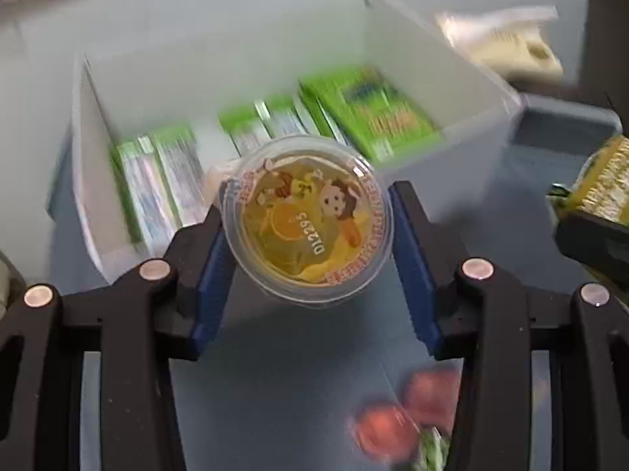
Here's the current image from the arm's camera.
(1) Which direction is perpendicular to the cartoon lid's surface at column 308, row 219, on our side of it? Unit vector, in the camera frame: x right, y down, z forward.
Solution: x=0.09, y=-0.17, z=-0.98
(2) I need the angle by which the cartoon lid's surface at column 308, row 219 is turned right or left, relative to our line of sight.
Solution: Right by 4°.
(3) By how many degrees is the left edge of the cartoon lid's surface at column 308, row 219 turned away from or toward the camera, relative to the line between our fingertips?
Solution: Toward by 5°.
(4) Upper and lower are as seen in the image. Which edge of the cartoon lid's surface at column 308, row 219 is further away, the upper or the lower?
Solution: Upper.
